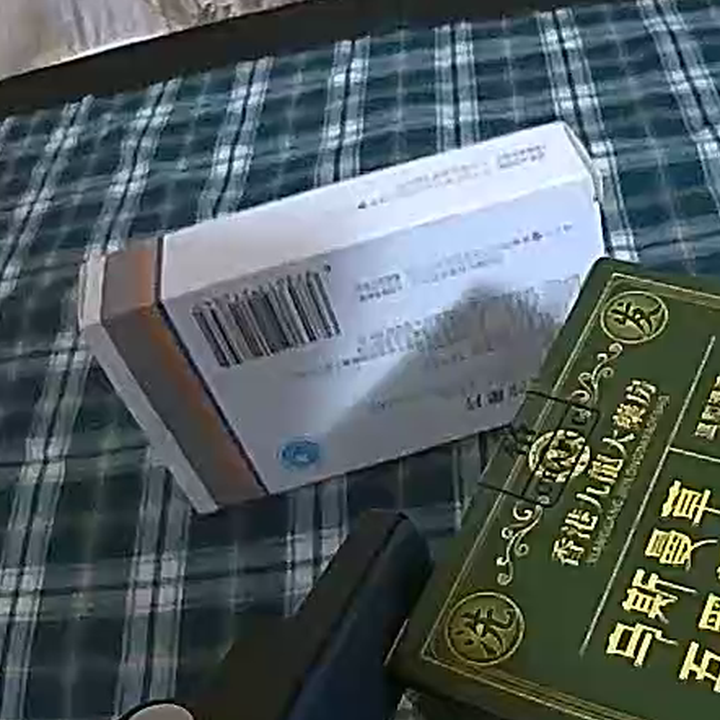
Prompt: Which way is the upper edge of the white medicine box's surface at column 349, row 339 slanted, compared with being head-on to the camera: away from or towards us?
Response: towards us

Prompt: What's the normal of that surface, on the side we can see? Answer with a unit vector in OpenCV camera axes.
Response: x=0.14, y=0.69, z=-0.71

